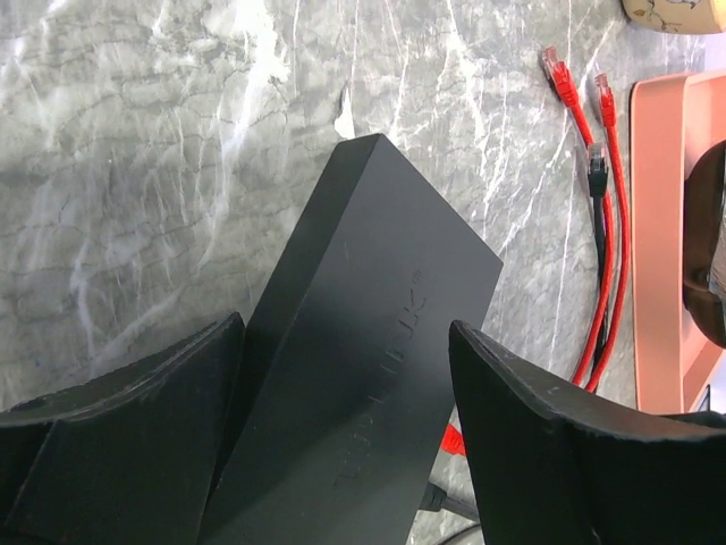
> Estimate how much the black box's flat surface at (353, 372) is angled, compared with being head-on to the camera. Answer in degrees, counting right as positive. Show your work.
Normal (right, down, forward): x=0.67, y=0.07, z=-0.74
Result: 42
